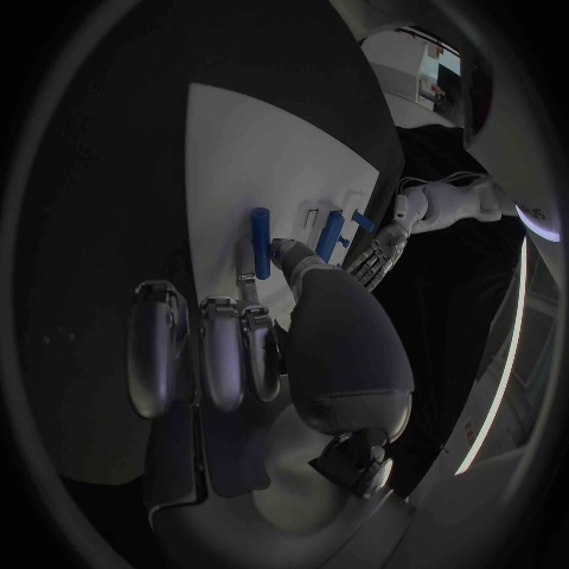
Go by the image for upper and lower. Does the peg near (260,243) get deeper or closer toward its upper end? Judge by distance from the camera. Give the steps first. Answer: Ends: upper (257,207); lower (264,279)
Axis, lower to upper (right, down, forward): x=0.00, y=-0.68, z=-0.74
Result: Closer.
